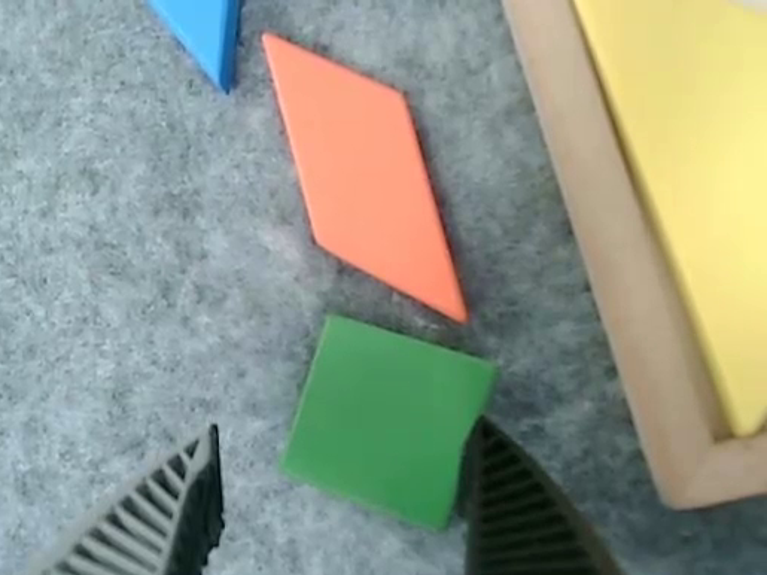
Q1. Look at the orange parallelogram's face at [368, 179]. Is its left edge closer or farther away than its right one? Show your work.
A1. Normal (right, down, forward): (-0.14, -0.12, -0.98)
Result: Farther away.

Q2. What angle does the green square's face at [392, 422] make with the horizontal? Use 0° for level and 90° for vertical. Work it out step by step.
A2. Normal (right, down, forward): (-0.11, -0.11, -0.99)
Up: (-0.12, -0.13, -0.98)
Result: 1°.

